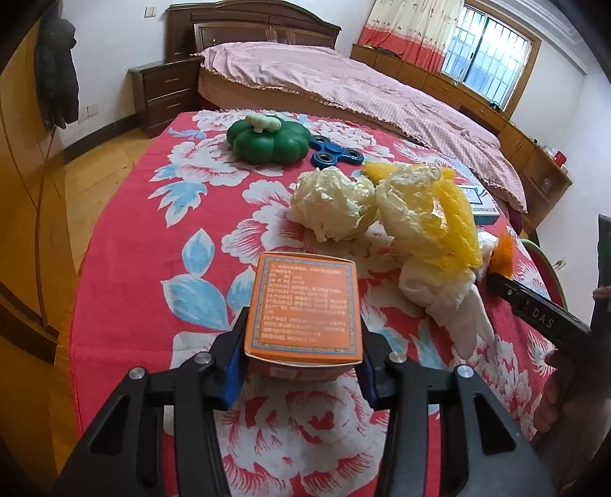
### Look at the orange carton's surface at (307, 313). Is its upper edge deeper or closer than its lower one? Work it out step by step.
Normal (right, down, forward): (0.11, -0.58, -0.81)
Result: deeper

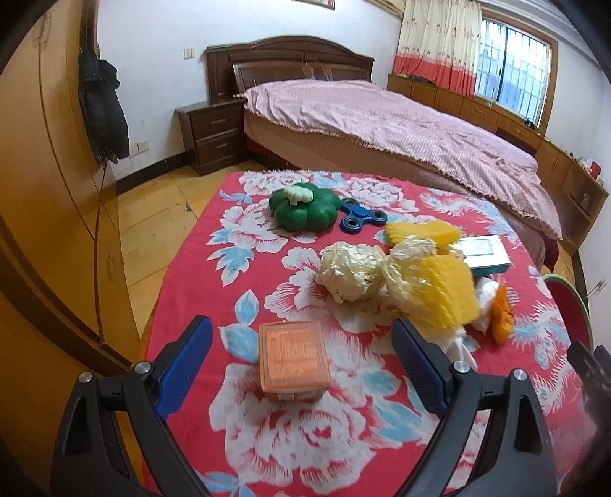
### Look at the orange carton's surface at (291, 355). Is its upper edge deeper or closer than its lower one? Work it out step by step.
Normal (right, down, forward): (0.04, -0.71, -0.70)
Result: deeper

